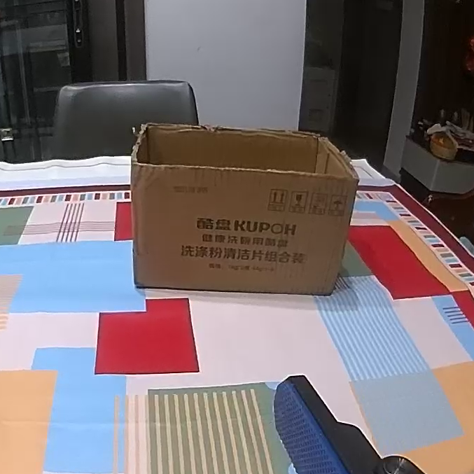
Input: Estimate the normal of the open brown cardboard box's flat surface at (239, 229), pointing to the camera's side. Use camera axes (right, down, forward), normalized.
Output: x=0.06, y=0.52, z=-0.85
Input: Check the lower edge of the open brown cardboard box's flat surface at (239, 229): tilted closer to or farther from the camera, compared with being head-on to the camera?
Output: Farther from the camera
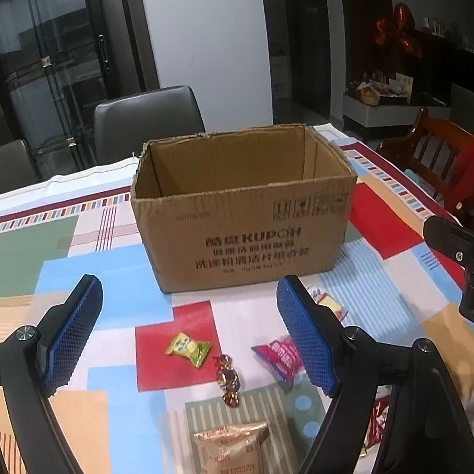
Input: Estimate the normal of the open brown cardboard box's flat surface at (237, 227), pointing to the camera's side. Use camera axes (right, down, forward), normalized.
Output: x=0.13, y=0.69, z=-0.71
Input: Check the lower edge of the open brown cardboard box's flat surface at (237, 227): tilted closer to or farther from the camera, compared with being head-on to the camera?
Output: Farther from the camera
